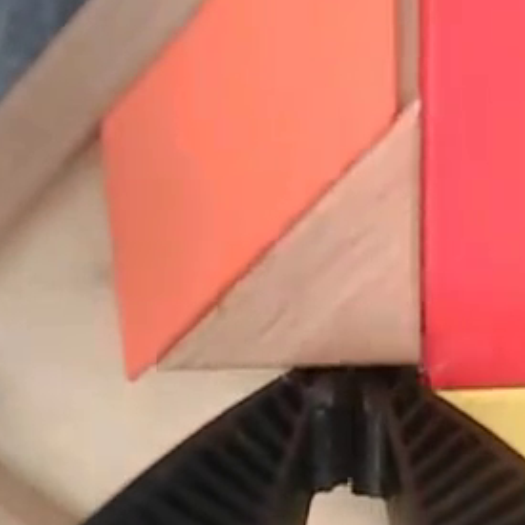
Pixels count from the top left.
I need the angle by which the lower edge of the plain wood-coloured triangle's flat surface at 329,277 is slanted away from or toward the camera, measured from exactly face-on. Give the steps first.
Normal (right, down, forward): [-0.12, 0.30, -0.95]
Result: 18° away
